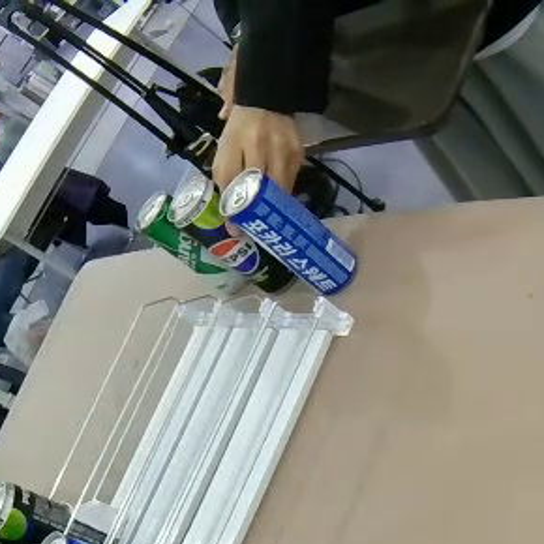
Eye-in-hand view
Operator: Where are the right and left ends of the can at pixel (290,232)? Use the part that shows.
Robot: (350,282) and (229,184)
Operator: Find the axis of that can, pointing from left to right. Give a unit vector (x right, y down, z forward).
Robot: x=0.68, y=0.52, z=0.51
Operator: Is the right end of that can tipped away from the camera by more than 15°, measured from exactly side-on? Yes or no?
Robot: Yes.
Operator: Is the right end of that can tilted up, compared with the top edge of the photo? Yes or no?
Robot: No.
